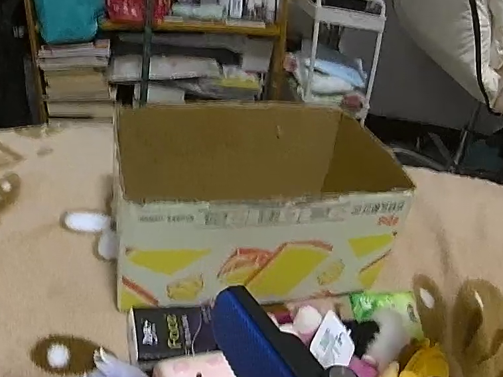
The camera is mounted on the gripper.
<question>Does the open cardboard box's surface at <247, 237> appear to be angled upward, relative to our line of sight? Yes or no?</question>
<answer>no</answer>
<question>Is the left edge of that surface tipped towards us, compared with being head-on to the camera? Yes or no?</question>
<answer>yes</answer>
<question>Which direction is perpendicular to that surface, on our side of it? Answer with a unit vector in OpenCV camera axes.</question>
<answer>(0.30, 0.60, -0.75)</answer>
